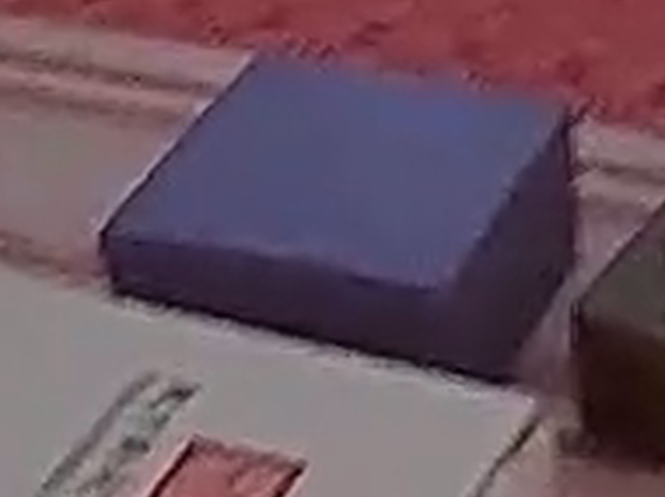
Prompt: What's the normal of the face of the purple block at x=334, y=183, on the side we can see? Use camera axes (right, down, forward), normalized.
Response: x=-0.12, y=-0.80, z=-0.59

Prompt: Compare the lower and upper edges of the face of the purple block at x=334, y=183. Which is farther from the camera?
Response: Upper.

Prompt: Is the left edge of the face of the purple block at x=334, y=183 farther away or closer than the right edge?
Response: Farther away.

